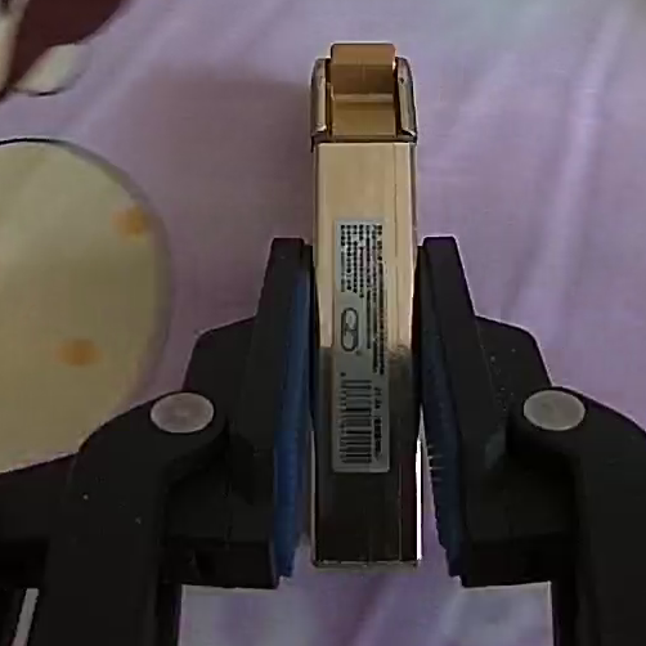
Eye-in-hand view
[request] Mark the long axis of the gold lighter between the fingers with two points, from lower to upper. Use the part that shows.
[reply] (370, 567) and (359, 43)
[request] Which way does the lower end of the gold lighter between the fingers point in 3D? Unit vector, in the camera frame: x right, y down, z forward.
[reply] (0.00, 0.99, -0.14)
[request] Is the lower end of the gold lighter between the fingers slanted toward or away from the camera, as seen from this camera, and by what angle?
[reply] toward the camera by 10°
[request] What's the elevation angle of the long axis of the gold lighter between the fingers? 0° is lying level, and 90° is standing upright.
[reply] 0°
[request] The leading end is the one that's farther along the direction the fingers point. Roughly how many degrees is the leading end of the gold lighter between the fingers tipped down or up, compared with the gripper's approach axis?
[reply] up by 48°
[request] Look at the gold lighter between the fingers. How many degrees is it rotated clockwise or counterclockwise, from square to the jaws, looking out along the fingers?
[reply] counterclockwise by 1°
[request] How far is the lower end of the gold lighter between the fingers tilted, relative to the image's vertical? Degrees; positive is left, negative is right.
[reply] -1
